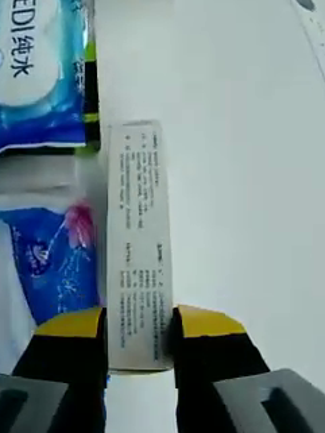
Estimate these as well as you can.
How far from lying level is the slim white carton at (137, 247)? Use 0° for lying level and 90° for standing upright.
12 degrees
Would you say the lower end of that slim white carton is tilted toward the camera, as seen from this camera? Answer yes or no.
yes
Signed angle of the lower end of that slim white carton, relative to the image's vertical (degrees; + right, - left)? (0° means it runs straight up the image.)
2
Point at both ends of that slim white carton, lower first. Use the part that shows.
(142, 372) and (133, 122)
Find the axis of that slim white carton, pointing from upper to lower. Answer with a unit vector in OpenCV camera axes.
(0.06, 0.97, -0.25)
